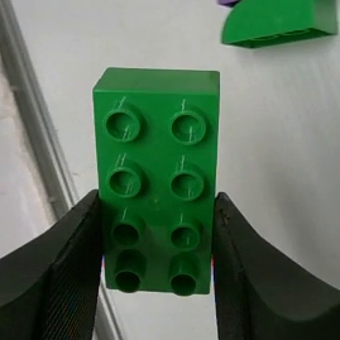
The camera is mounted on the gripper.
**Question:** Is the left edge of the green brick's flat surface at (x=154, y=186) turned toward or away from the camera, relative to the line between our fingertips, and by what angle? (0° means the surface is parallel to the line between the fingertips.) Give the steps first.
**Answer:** Normal (right, down, forward): [-0.05, 0.44, -0.90]
Line between the fingertips: [1.00, 0.01, -0.02]
Result: 1 degree away.

